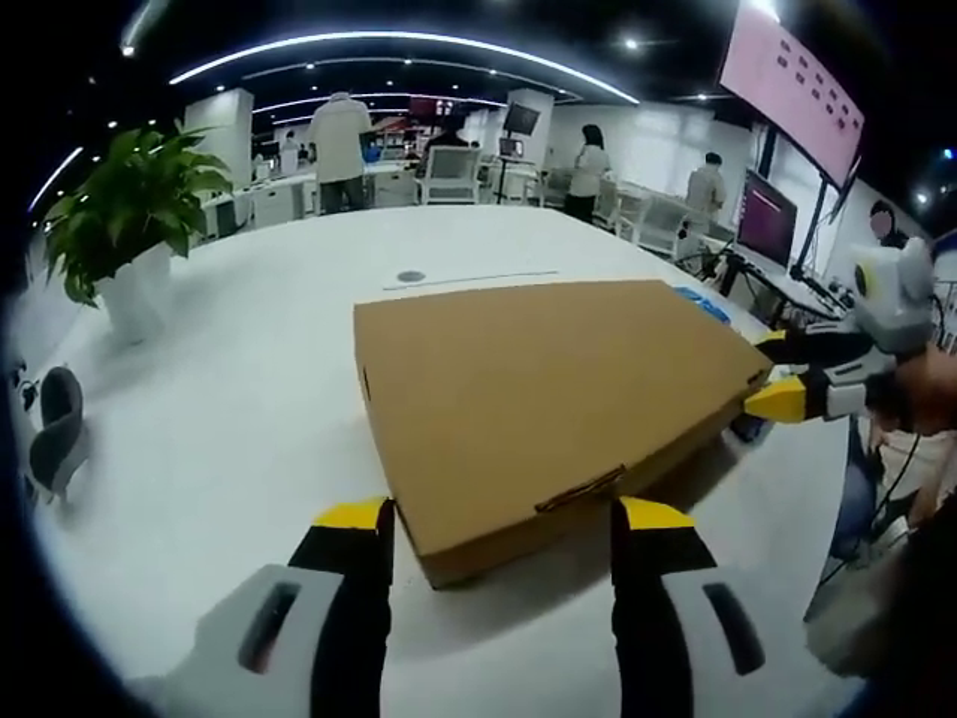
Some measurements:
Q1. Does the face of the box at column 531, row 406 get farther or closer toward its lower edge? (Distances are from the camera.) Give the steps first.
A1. Normal (right, down, forward): (0.08, -0.79, -0.61)
Result: Closer

